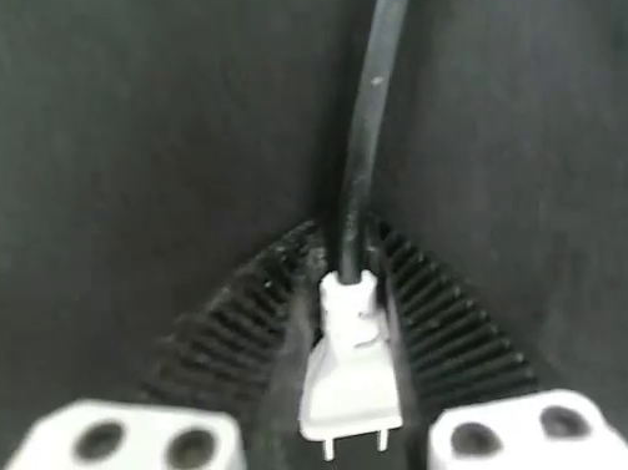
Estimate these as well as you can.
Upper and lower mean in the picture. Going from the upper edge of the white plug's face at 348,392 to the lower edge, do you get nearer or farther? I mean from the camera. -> Farther.
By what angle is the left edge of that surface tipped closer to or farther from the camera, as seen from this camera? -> 5° farther from the camera.
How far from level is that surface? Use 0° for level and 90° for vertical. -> 20°.
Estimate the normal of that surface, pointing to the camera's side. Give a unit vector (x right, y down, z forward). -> [-0.14, 0.15, -0.98]
